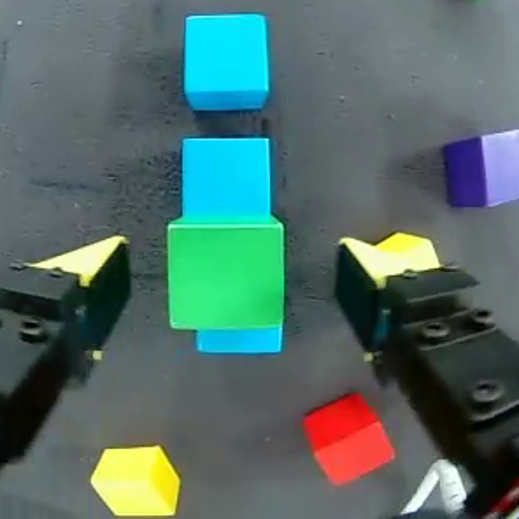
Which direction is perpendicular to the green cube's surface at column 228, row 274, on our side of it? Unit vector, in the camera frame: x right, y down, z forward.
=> (0.07, 0.19, -0.98)
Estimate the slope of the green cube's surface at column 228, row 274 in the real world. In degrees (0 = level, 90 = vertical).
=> 1°
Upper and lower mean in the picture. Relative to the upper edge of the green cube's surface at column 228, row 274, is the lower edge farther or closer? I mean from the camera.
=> farther
